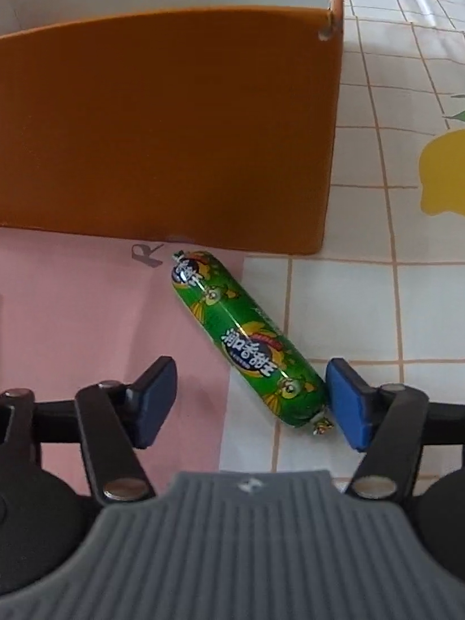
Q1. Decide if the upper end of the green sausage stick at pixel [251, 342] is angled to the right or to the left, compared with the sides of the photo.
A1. Left.

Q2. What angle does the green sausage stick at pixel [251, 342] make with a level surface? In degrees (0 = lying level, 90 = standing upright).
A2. 1 degree.

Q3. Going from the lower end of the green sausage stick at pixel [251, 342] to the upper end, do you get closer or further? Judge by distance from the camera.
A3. Further.

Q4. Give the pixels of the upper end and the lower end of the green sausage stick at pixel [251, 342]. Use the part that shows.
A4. [179, 251] and [325, 432]

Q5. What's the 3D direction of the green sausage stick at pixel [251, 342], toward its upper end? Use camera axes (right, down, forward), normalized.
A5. x=-0.58, y=-0.72, z=0.39

